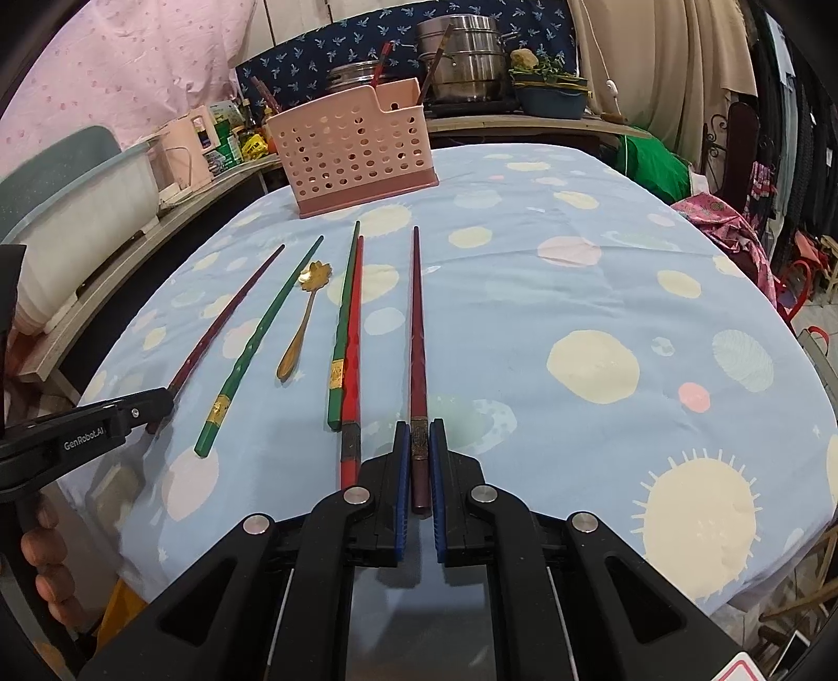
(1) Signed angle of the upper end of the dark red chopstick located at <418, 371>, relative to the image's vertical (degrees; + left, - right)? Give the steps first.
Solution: Ends: upper <415, 226>; lower <421, 515>
Result: 1
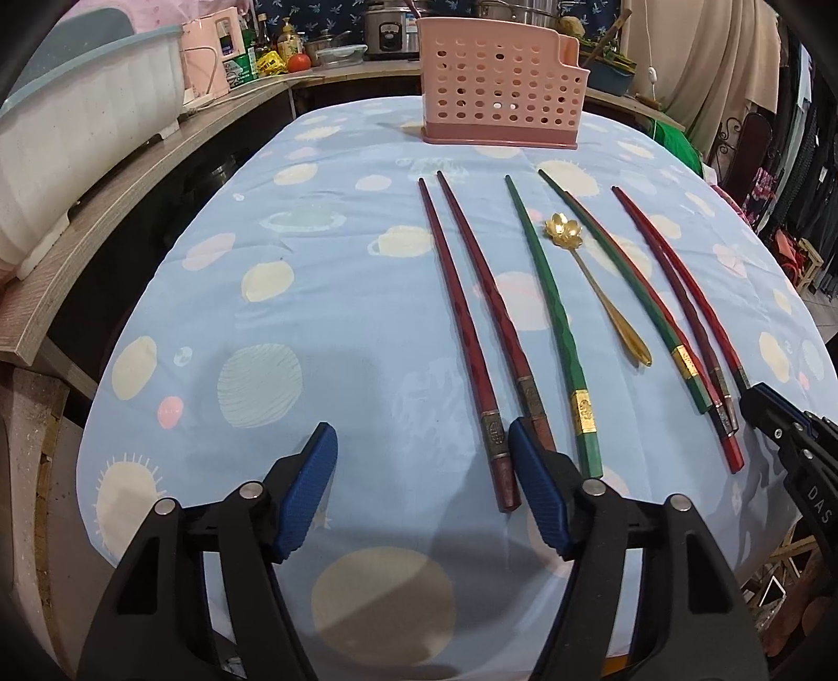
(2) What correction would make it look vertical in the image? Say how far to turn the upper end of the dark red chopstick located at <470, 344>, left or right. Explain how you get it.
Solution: Ends: upper <420, 178>; lower <511, 511>
Result: Turn it 15° right.
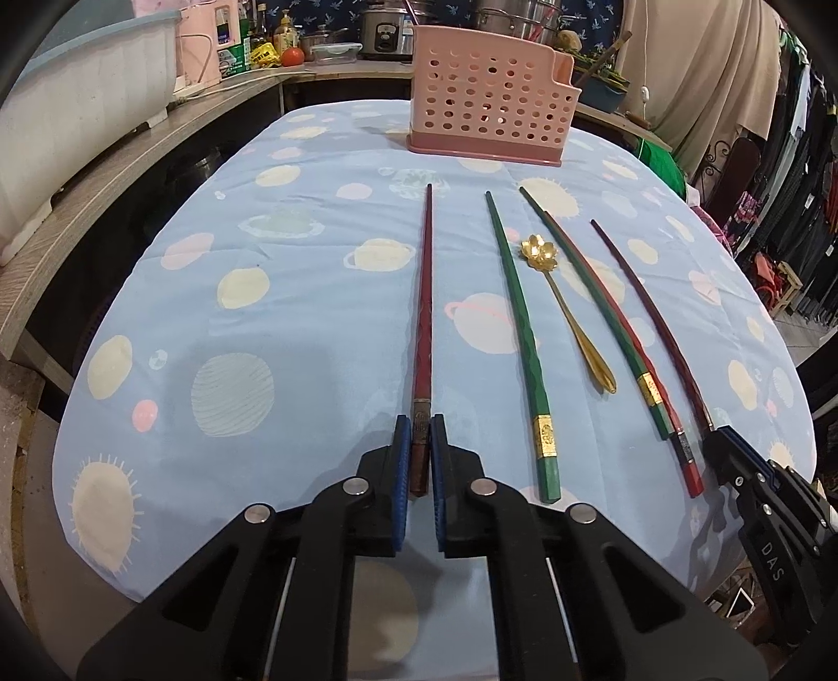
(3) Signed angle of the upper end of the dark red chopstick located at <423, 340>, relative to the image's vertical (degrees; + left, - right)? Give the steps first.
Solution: Ends: upper <429, 184>; lower <418, 496>
Result: -2
